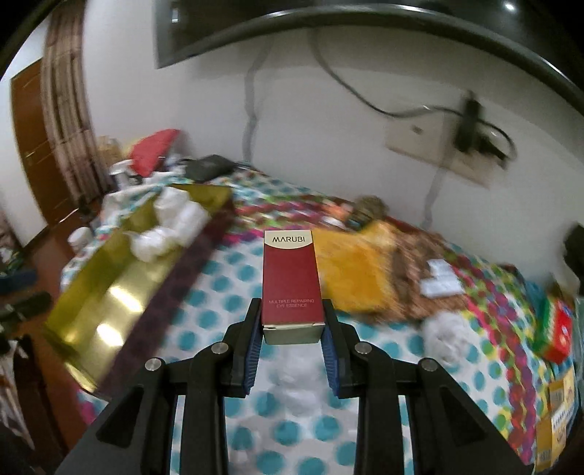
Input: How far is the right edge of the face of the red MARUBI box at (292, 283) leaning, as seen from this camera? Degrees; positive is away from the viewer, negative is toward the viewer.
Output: -1
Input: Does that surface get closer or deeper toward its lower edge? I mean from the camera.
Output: closer
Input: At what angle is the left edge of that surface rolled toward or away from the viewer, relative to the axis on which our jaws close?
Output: away by 1°
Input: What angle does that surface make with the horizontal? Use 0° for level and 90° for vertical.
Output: 7°
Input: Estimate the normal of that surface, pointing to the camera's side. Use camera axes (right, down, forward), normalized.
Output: x=-0.02, y=-0.67, z=-0.74
